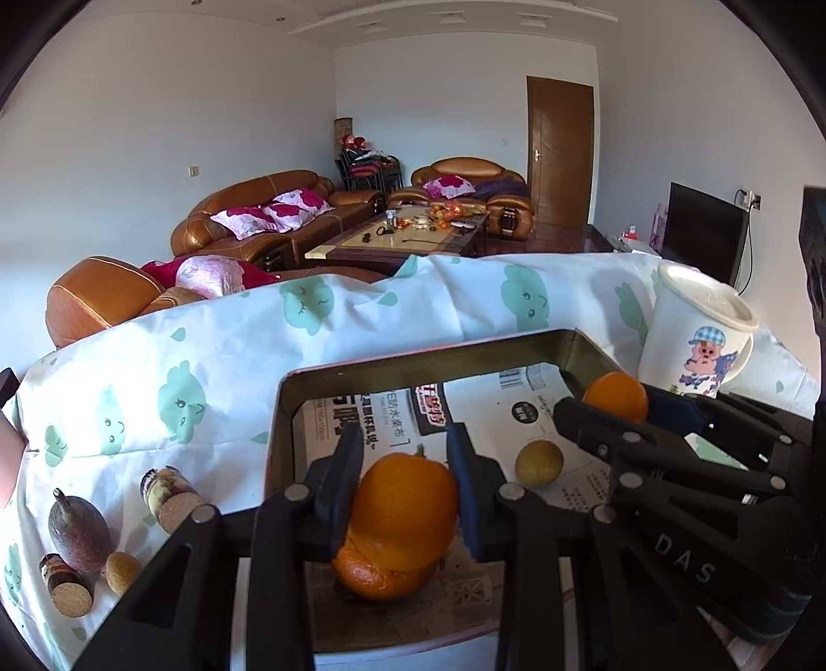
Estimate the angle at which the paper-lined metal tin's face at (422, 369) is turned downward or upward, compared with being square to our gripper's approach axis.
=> Down by 26°
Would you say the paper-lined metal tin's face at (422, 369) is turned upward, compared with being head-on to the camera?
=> No
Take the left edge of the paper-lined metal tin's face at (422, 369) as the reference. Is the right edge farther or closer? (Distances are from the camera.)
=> Farther
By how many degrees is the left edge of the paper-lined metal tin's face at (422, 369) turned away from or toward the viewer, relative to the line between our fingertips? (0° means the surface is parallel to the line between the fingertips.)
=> Toward by 12°
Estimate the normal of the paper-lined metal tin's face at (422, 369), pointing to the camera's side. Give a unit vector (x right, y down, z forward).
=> [0.23, 0.61, -0.76]
